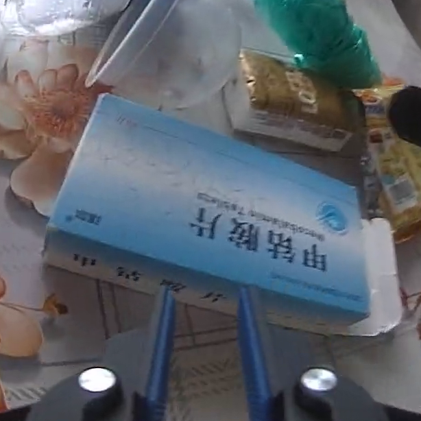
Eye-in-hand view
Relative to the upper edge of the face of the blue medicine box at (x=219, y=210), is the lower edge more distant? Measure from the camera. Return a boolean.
false
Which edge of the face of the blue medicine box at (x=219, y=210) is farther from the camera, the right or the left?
right
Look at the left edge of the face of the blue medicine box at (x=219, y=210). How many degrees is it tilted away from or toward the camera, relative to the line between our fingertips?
toward by 19 degrees
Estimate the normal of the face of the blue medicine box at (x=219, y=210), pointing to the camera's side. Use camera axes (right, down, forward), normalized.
x=0.36, y=-0.49, z=-0.80
